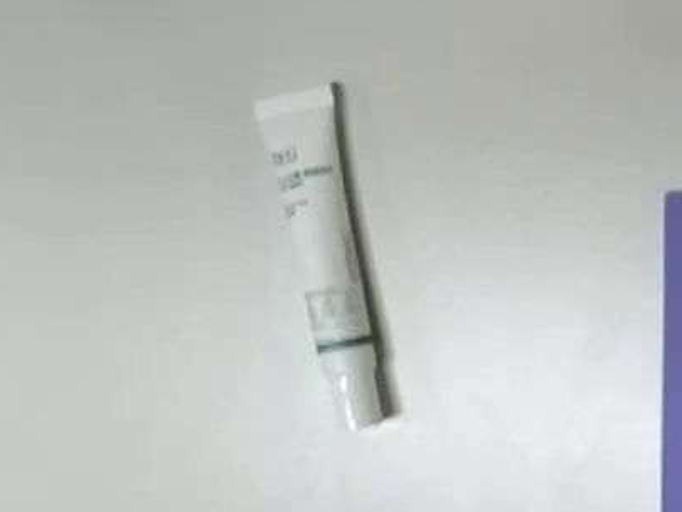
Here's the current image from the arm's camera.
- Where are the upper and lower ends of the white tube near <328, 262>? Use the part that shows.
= <288, 92> and <365, 427>
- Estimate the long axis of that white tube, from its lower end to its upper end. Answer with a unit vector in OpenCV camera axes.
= [-0.21, -0.97, 0.13]
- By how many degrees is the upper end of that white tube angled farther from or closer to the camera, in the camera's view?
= Farther from the camera by 8°
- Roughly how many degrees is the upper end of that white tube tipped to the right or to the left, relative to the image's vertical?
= To the left by 13°
